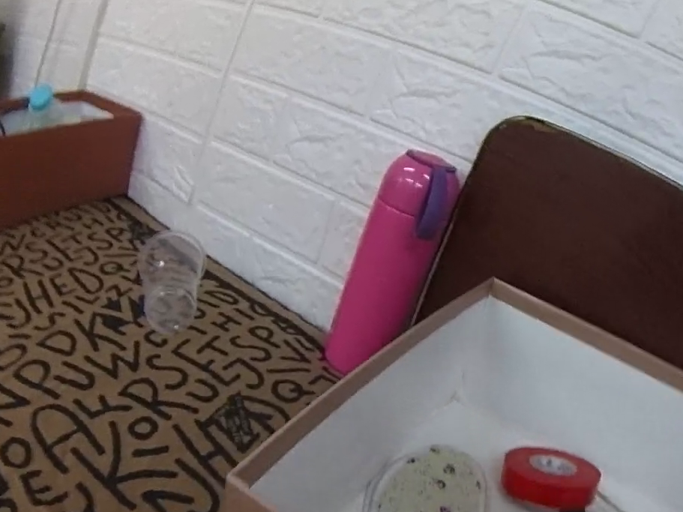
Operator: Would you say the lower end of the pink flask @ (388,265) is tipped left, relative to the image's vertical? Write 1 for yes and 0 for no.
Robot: 1
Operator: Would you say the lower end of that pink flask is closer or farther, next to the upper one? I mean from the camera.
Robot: farther
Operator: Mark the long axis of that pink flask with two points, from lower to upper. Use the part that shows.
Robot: (349,377) and (434,155)
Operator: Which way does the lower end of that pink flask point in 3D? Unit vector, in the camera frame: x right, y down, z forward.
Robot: [-0.28, 0.87, 0.40]
